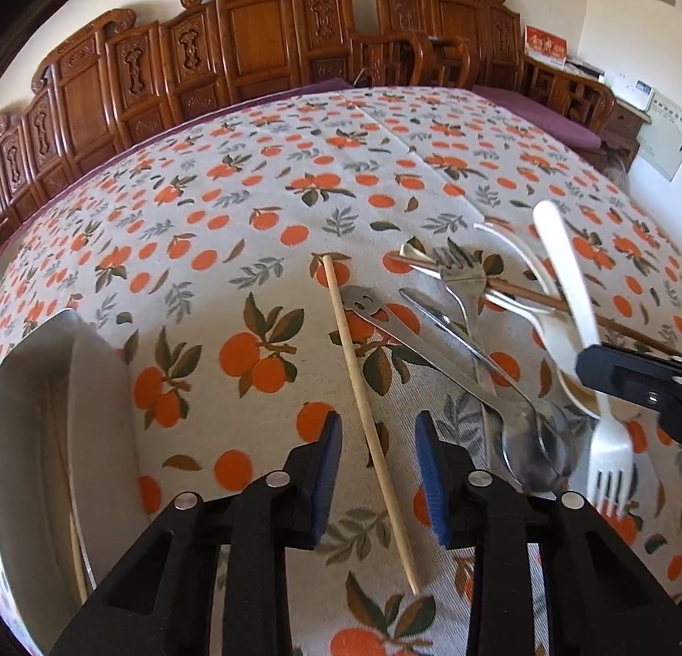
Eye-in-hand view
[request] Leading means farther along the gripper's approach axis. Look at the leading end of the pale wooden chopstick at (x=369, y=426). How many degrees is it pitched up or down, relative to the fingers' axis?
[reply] 45° up
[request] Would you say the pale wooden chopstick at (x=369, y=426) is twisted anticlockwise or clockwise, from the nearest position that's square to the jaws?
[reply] anticlockwise
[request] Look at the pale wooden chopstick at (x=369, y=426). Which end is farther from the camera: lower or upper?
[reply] upper
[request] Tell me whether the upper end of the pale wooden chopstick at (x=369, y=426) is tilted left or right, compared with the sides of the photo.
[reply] left
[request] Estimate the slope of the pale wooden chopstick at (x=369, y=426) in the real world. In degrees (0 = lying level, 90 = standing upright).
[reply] 0°
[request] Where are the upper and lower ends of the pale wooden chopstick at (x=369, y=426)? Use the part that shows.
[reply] (x=325, y=255) and (x=419, y=593)
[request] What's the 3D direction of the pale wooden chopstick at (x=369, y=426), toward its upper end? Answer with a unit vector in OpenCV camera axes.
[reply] x=-0.20, y=-0.82, z=0.54
